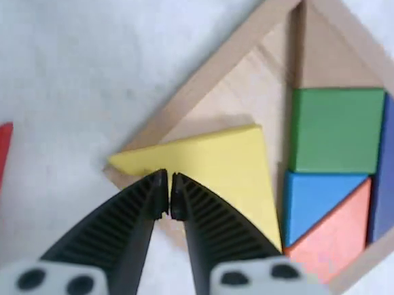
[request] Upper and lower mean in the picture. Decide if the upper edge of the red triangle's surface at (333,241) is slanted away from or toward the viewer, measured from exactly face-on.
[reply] Toward
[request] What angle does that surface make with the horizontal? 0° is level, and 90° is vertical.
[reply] 2°
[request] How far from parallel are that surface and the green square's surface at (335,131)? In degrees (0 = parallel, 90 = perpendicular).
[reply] 0°
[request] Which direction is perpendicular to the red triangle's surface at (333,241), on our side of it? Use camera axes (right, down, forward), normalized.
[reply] [0.02, 0.25, -0.97]
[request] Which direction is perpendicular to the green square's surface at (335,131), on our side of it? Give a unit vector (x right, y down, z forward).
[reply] [0.02, 0.26, -0.97]
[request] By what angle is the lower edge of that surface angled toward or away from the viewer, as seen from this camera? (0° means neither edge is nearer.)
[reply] Away by 13°
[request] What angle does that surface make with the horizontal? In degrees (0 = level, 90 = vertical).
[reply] 2°
